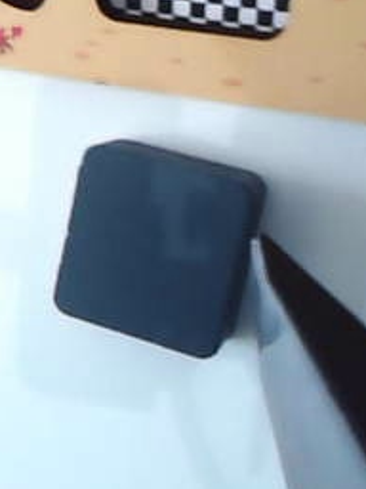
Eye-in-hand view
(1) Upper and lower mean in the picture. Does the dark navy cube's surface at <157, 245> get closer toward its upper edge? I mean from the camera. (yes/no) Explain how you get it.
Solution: Normal (right, down, forward): x=-0.29, y=0.24, z=-0.93
Result: yes
